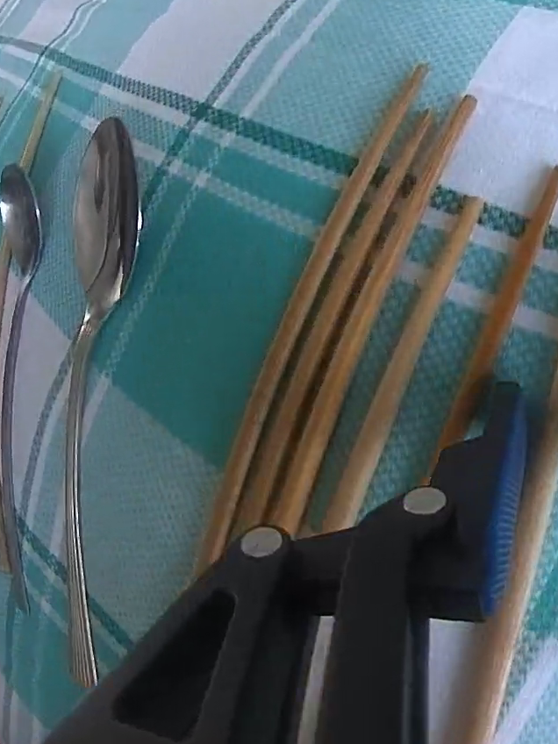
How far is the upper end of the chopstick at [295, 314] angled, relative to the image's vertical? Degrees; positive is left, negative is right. -23
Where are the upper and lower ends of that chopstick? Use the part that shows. [424, 65] and [206, 576]
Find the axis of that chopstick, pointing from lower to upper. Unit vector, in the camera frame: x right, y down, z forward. x=0.40, y=-0.91, z=-0.08
